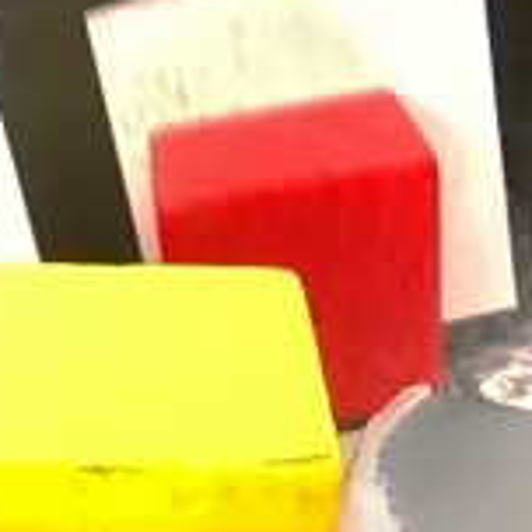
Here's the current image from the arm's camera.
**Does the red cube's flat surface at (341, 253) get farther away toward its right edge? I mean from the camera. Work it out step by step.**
Normal (right, down, forward): [0.09, 0.38, -0.92]
Result: Yep

